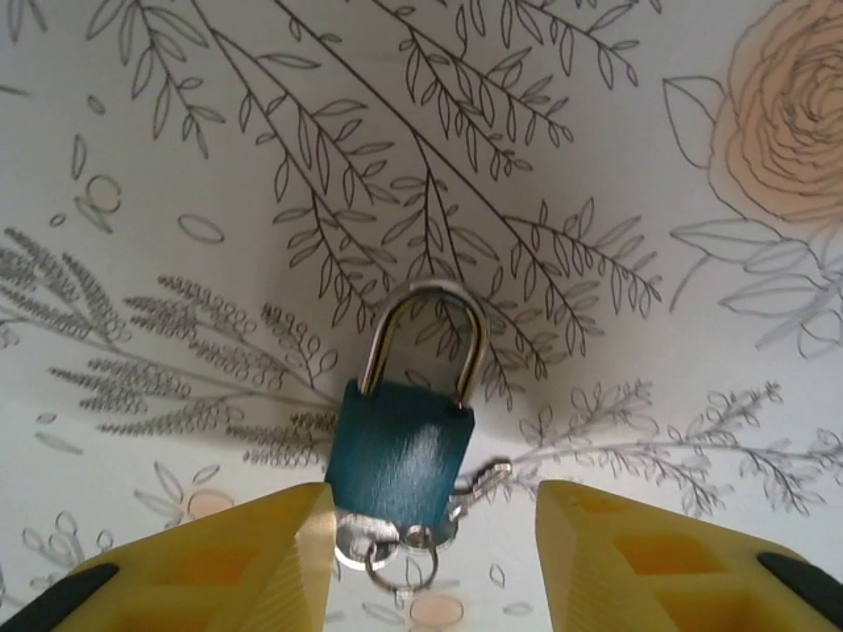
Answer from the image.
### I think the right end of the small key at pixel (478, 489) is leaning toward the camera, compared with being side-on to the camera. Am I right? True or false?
true

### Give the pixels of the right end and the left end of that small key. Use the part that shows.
(509, 461) and (447, 518)

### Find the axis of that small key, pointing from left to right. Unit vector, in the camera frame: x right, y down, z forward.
x=0.65, y=-0.71, z=-0.26

